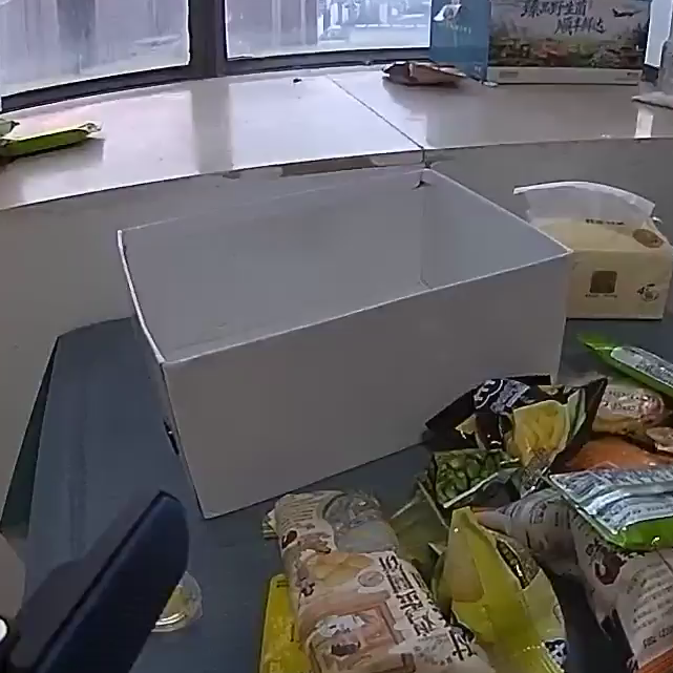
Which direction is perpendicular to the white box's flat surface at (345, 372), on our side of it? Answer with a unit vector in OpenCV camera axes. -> x=0.41, y=0.47, z=-0.78
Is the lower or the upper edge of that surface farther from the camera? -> lower
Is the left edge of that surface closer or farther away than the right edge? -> closer
